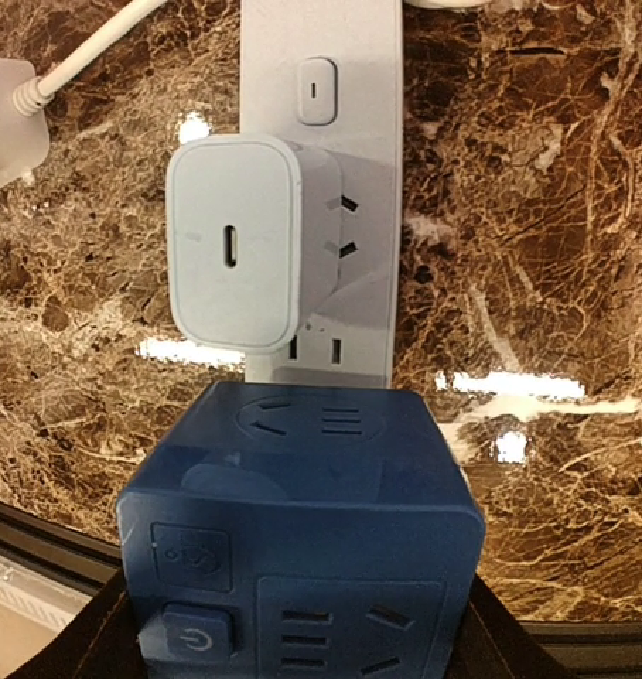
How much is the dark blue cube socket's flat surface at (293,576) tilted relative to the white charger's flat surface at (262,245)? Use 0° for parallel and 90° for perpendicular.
14°.
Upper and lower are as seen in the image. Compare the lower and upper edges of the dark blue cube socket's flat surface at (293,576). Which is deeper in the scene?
Lower.
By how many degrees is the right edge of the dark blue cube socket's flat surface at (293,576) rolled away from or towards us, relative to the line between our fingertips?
Towards by 4°.
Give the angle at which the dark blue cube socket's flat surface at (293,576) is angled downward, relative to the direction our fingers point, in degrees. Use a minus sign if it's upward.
-15
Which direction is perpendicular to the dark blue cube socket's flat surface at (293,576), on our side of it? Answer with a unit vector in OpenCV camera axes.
(-0.02, 0.17, -0.98)
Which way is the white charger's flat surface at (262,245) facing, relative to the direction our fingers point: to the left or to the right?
Left.
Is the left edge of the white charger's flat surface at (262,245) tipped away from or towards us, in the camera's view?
Away.
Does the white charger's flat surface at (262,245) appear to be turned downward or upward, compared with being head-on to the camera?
Down.
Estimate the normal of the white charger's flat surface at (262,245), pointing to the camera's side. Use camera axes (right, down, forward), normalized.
(-0.21, 0.32, -0.92)
